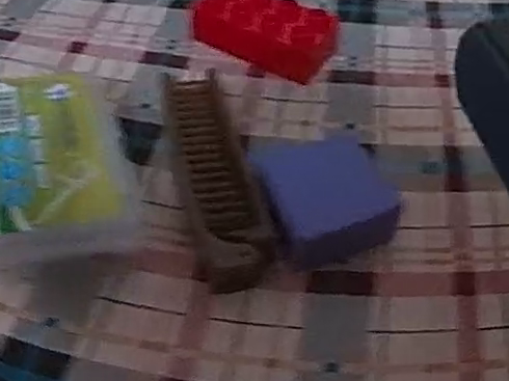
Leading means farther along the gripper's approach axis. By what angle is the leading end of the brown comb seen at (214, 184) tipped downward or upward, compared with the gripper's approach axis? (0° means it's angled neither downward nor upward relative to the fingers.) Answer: up by 4°
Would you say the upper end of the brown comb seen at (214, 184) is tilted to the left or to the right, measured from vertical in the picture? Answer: left
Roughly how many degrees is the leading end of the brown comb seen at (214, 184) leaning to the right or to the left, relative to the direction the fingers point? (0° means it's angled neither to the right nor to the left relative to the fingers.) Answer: left by 8°
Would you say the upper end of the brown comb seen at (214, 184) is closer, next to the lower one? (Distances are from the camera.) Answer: no
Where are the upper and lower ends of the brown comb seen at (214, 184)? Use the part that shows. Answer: (186, 76) and (242, 290)
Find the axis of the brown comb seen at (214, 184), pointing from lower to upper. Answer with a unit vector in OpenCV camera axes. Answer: x=-0.24, y=-0.75, z=0.61
